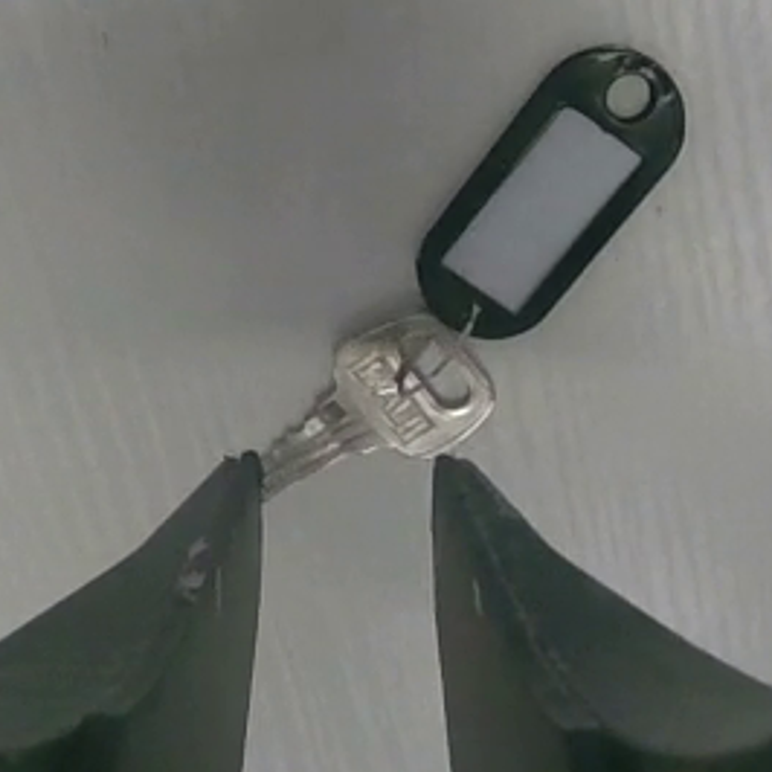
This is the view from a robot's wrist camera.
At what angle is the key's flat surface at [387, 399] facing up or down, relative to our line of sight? 28° down
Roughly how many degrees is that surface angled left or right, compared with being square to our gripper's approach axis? 6° left
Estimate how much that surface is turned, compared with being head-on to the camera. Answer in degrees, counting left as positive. 5
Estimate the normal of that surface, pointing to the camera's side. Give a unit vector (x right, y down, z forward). [-0.08, 0.45, -0.89]
